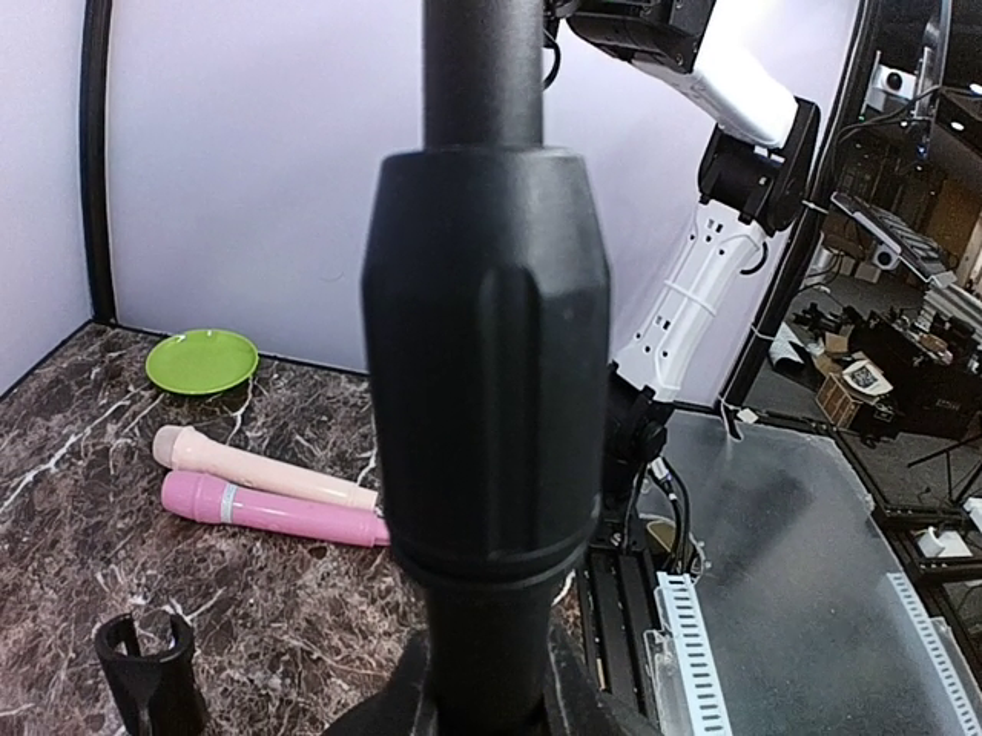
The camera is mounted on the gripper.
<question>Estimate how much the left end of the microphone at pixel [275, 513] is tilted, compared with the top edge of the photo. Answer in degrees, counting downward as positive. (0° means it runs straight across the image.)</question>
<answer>-11</answer>
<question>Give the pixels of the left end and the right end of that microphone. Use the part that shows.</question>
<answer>[162, 487] and [390, 533]</answer>
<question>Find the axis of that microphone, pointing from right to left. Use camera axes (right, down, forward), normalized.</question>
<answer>(-0.95, -0.20, -0.25)</answer>
